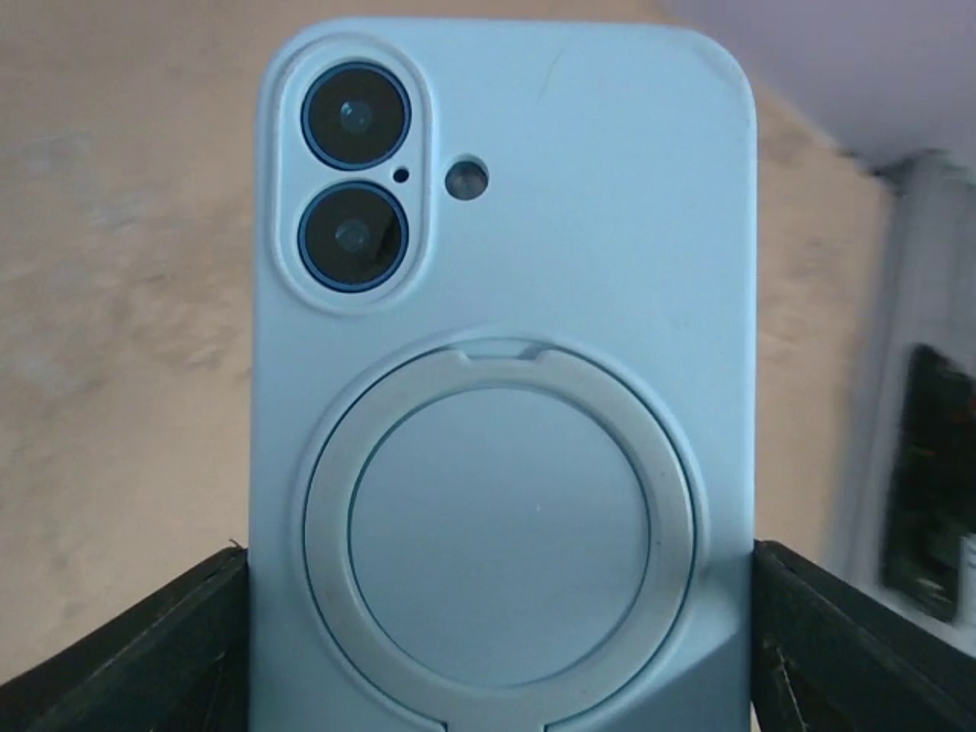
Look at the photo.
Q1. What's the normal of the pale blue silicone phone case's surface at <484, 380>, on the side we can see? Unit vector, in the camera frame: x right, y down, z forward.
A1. [0.02, -0.05, -1.00]

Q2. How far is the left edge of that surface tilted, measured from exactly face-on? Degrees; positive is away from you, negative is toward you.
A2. -1

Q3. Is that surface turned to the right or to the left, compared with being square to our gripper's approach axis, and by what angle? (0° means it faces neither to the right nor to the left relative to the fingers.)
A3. Right by 3°

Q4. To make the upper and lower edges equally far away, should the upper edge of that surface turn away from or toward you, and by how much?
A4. Turn it toward me by 1°

